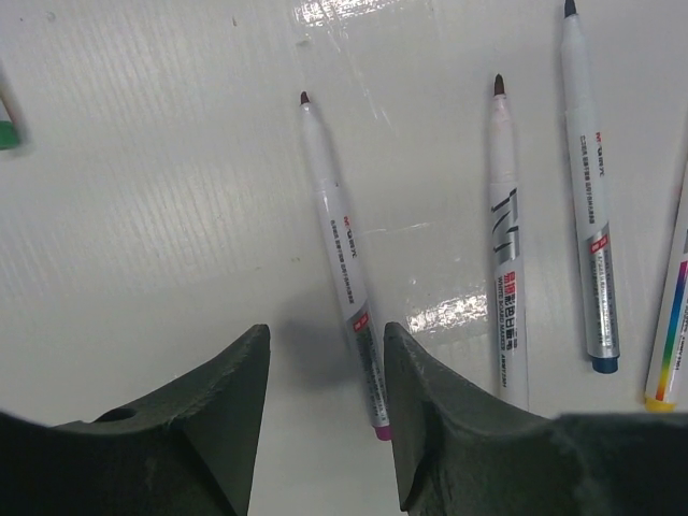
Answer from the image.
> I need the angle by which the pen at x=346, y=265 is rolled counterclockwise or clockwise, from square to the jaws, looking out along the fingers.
16° counterclockwise.
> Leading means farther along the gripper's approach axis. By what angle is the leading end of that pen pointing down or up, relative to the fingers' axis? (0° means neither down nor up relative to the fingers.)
52° up.
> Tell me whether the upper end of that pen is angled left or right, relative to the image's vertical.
Left.
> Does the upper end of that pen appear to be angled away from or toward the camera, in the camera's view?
Toward the camera.
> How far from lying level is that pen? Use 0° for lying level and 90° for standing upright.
2°.
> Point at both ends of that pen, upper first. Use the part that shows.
x=306, y=92 and x=386, y=440
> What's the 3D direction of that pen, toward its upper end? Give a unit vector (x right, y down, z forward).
(-0.22, -0.96, -0.16)
